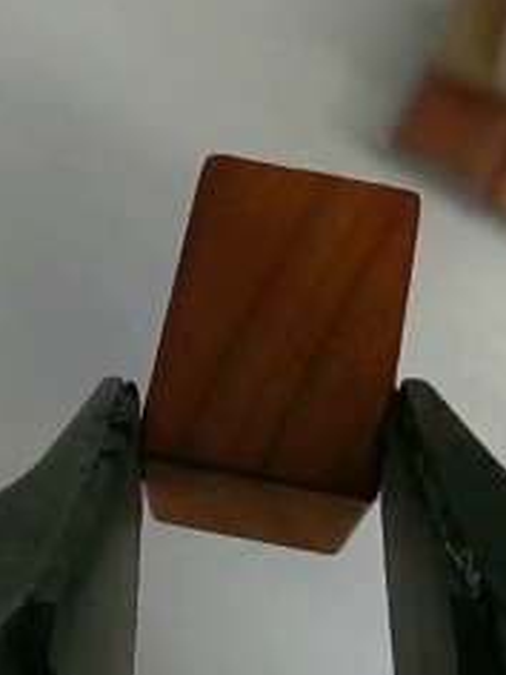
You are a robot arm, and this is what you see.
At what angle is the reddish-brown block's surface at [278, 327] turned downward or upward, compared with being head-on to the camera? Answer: upward by 16°
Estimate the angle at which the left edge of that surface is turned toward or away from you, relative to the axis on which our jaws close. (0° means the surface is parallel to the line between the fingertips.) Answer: toward me by 3°
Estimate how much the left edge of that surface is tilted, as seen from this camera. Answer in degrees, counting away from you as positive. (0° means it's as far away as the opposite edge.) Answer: -4
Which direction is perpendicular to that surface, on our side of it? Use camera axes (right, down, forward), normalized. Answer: [0.04, -0.27, -0.96]
